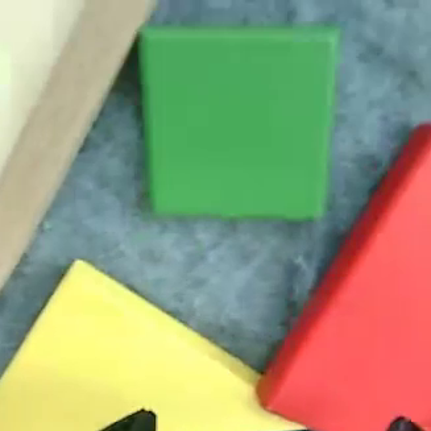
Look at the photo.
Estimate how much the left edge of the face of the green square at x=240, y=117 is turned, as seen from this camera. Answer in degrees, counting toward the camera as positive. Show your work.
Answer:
Normal (right, down, forward): (-0.04, 0.28, -0.96)
Result: 0
